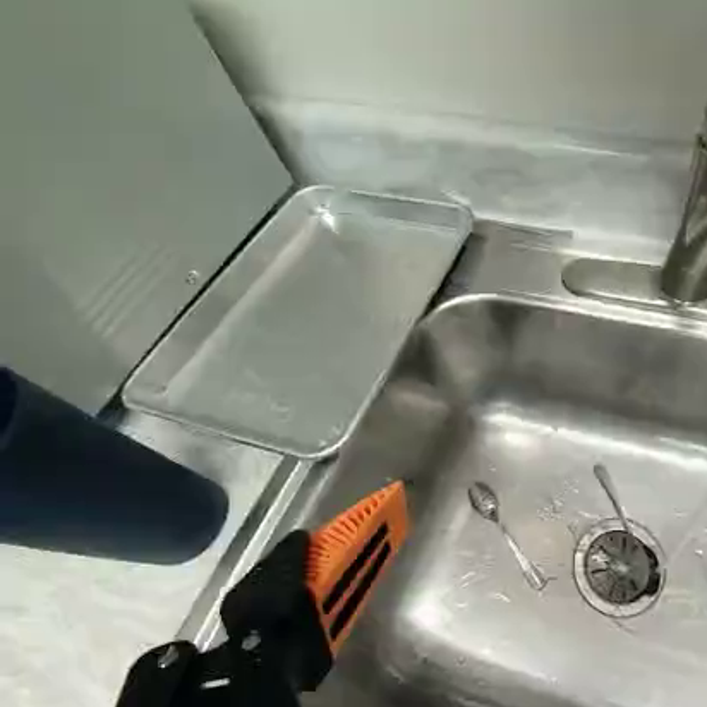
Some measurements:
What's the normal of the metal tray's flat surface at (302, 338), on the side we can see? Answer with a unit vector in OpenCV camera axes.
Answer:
(-0.42, -0.58, -0.70)
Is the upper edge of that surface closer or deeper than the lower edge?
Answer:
deeper
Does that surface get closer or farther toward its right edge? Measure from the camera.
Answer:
closer
